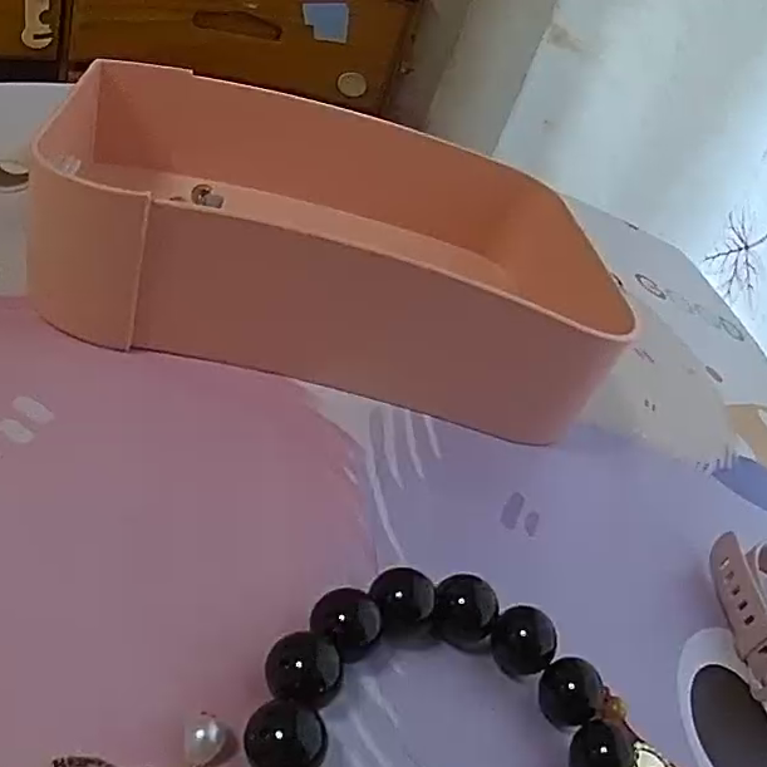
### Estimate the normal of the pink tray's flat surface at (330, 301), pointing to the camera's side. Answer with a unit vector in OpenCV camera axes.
[0.06, 0.63, -0.78]

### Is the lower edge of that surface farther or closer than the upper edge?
Farther

